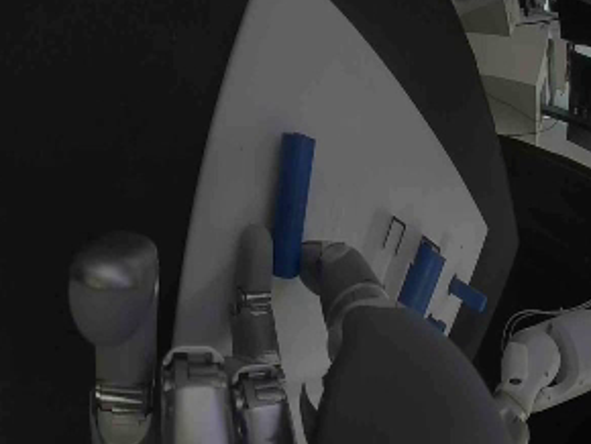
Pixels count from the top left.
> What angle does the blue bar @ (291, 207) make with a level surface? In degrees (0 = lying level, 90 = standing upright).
1°
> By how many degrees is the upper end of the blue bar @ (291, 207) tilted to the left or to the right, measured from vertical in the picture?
6° to the right
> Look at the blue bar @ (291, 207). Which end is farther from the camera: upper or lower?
the lower end
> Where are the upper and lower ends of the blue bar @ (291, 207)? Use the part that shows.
(299, 134) and (284, 278)
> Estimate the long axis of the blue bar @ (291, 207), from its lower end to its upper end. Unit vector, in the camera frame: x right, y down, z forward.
(0.12, -0.96, -0.26)
